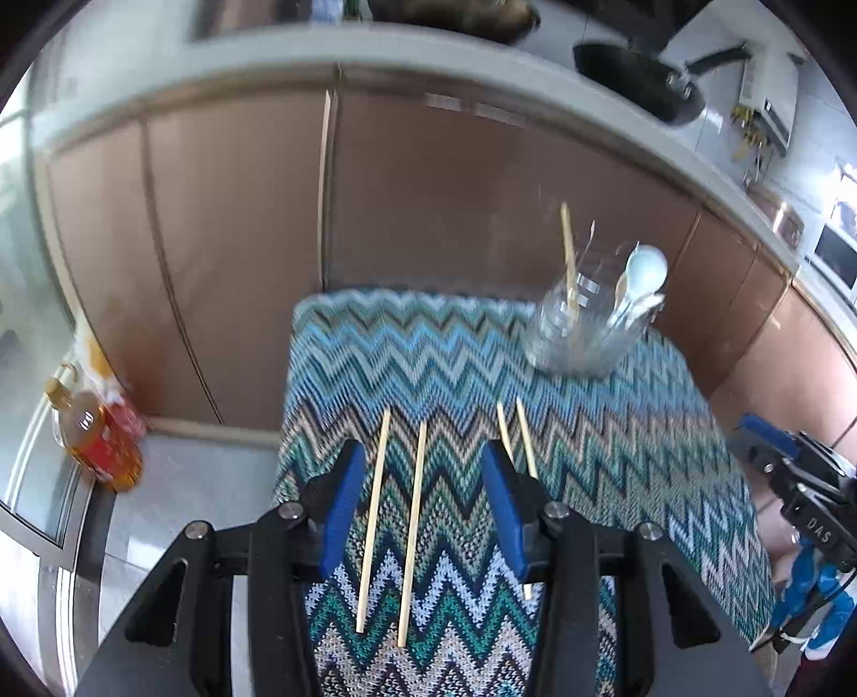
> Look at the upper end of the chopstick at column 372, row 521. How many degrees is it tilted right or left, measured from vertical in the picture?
7 degrees right
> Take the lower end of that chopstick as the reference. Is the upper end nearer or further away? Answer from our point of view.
further away
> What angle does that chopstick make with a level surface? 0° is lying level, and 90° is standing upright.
1 degree
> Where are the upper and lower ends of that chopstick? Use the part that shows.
column 387, row 407 and column 359, row 633
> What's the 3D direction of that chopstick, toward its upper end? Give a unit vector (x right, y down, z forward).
(0.04, -0.67, 0.74)
